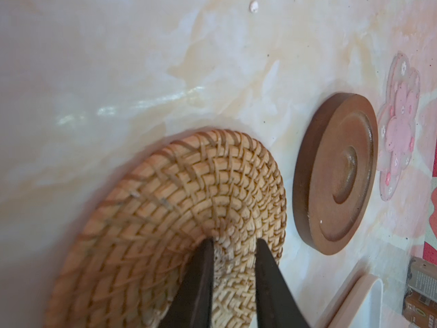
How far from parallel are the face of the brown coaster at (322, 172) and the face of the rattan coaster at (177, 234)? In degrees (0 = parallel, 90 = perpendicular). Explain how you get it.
Normal (right, down, forward): x=0.60, y=0.28, z=-0.75
Other normal: x=0.58, y=0.23, z=-0.79
Result: 4 degrees
